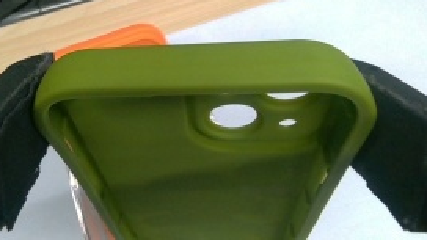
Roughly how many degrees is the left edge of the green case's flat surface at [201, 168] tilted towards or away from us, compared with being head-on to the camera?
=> 4 deg towards us.
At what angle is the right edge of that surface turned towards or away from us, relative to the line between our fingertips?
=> 2 deg towards us.
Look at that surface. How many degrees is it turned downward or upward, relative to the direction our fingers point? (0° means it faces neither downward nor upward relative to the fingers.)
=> 20 deg downward.
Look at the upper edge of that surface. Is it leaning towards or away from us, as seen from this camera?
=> Towards us.
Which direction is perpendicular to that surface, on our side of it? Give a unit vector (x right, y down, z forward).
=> (0.07, 0.75, -0.66)
